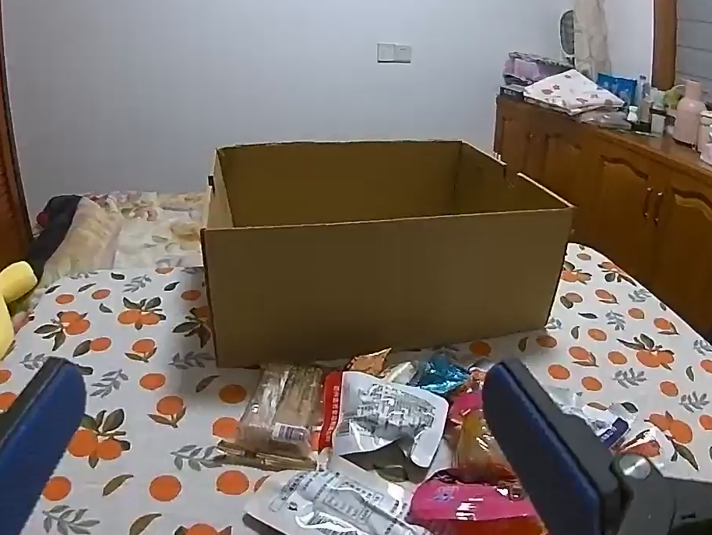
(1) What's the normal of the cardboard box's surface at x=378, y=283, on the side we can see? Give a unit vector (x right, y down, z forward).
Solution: (0.24, 0.50, -0.83)
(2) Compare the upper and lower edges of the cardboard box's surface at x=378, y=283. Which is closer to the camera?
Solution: Upper.
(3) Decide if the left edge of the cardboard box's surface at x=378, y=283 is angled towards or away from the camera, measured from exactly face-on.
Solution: Towards.
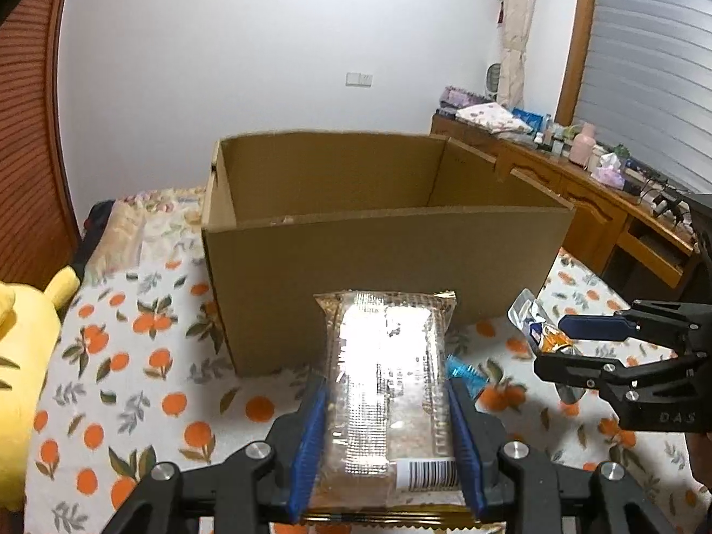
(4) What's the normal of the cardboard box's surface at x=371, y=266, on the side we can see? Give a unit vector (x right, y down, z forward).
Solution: (0.34, 0.58, -0.74)
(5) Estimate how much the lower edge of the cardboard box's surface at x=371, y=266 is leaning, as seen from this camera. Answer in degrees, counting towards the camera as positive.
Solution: -39
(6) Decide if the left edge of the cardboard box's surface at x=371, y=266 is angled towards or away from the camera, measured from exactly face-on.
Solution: Towards.
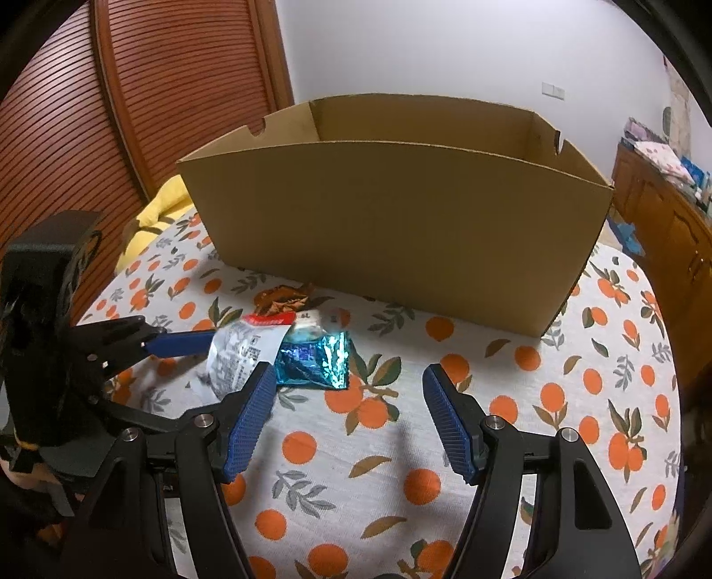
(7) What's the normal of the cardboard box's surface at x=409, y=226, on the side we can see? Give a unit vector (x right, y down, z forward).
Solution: (-0.37, 0.72, -0.58)
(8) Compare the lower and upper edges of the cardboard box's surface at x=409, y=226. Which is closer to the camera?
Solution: Upper.
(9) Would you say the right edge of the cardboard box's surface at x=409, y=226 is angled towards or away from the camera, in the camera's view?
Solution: Towards.
